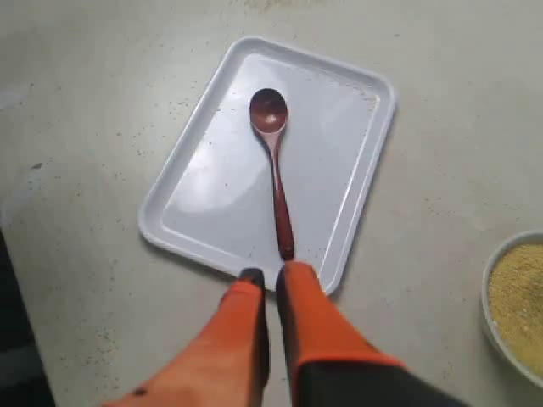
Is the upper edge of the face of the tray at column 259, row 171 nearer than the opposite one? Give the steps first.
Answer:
Normal (right, down, forward): [0.02, -0.41, -0.91]
Result: no
